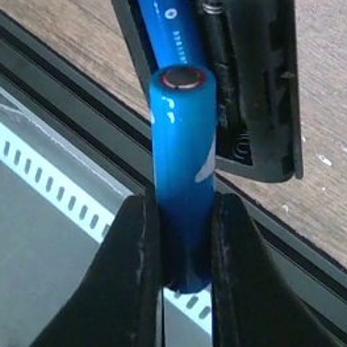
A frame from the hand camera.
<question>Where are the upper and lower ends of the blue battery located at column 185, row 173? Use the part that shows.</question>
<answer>column 184, row 66 and column 186, row 292</answer>
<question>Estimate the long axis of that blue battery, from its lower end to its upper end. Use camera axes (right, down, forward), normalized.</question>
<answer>x=-0.02, y=-0.78, z=-0.63</answer>
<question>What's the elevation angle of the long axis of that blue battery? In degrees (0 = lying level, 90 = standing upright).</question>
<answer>0 degrees.</answer>
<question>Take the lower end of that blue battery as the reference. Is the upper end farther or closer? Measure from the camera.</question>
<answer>Closer.</answer>
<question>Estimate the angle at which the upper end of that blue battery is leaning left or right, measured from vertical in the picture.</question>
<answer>0 degrees.</answer>
